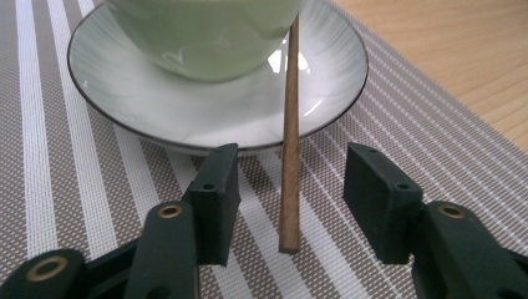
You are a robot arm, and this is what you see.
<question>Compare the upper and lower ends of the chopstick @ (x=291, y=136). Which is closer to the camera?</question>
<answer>The lower end.</answer>
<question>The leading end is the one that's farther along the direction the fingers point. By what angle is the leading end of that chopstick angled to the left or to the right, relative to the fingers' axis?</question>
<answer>To the right by 5 deg.</answer>
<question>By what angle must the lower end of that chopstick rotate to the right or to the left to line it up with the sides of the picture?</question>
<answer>Turn it to the right by 1 deg.</answer>
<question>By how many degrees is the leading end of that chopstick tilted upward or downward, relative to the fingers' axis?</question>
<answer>Upward by 35 deg.</answer>
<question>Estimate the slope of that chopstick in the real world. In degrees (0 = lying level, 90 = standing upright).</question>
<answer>1 deg.</answer>
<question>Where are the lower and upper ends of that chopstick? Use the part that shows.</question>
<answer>(x=288, y=253) and (x=293, y=15)</answer>
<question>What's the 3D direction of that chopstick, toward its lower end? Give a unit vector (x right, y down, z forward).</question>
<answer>x=-0.08, y=0.79, z=-0.61</answer>
